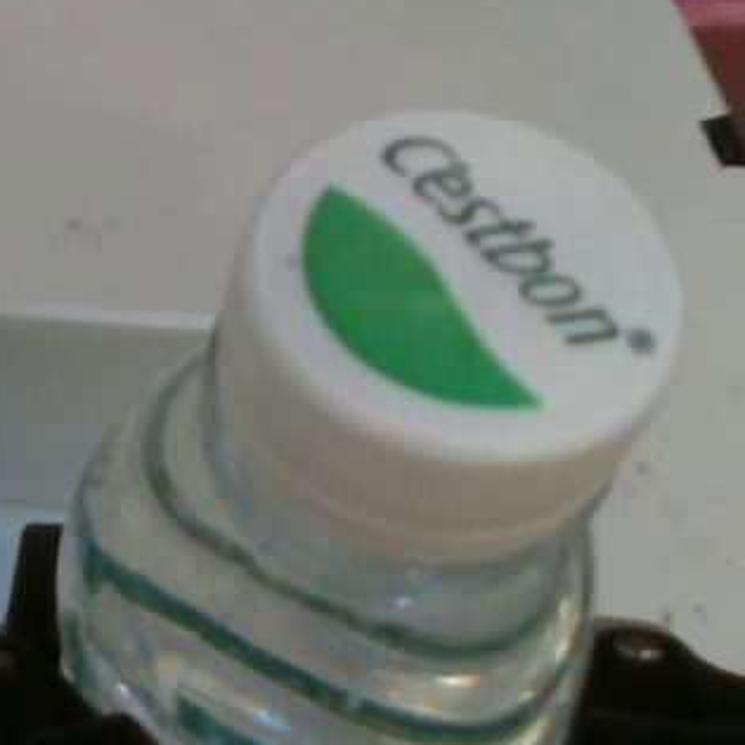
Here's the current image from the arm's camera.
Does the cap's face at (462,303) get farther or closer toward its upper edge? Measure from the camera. farther
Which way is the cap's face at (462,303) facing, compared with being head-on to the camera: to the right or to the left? to the right
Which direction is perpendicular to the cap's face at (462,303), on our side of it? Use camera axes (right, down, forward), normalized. (0.18, -0.56, -0.81)
